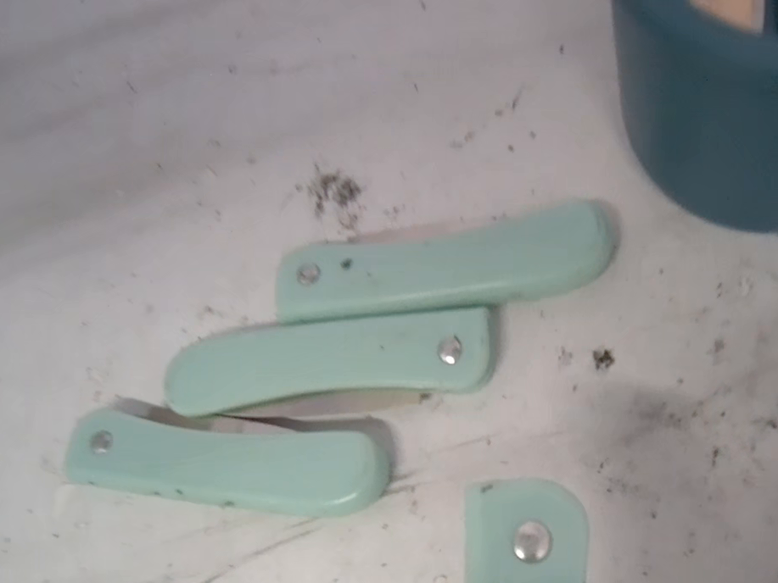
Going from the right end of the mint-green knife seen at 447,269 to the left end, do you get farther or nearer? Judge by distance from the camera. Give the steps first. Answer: Ends: left 272,294; right 614,245
Axis, right to left (right, down, forward): [-0.94, 0.15, 0.31]
Result: farther
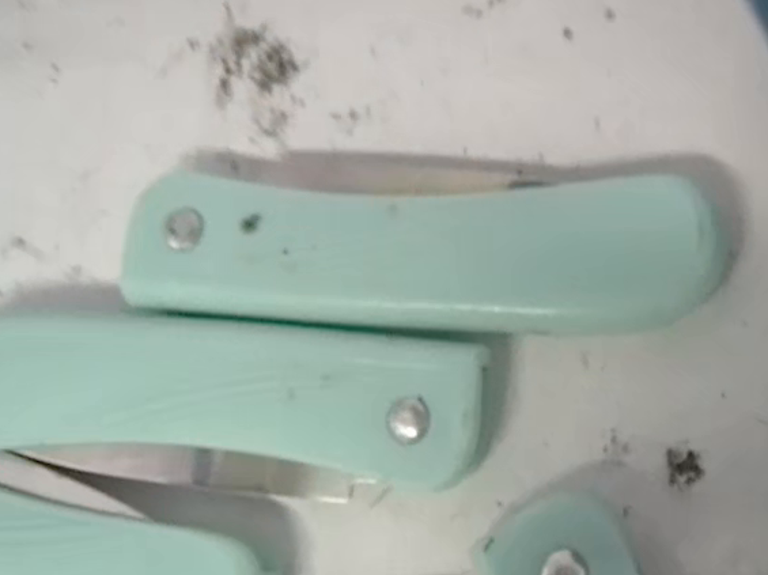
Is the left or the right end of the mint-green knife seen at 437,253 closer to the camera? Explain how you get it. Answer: Ends: left 119,238; right 727,267
Axis, right to left (right, down, forward): [-0.94, -0.04, 0.35]
Result: the right end
